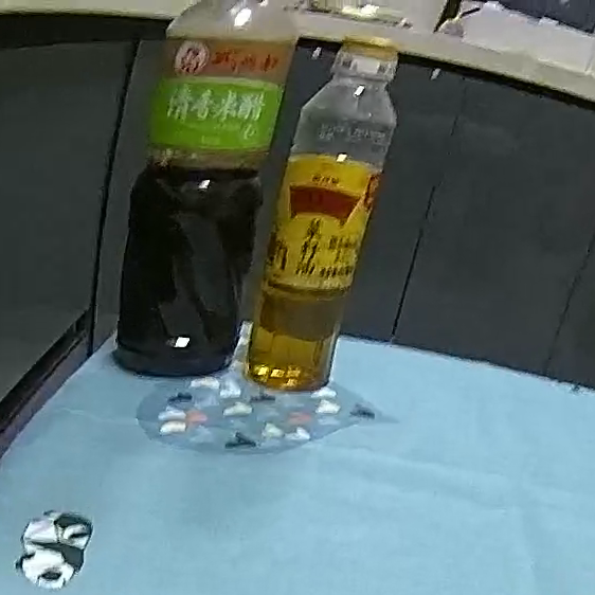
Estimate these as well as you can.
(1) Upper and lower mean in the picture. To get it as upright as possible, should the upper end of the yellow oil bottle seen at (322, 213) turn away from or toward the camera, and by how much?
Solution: Turn it 2° toward the camera.
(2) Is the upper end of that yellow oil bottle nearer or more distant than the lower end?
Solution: Nearer.
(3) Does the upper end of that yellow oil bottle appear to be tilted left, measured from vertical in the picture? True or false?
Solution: False.
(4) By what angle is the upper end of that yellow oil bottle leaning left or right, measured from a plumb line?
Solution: 0°.
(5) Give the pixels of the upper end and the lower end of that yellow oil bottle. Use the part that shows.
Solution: (371, 41) and (285, 390)
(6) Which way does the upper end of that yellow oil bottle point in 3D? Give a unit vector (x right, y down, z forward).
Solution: (0.16, -0.95, -0.27)
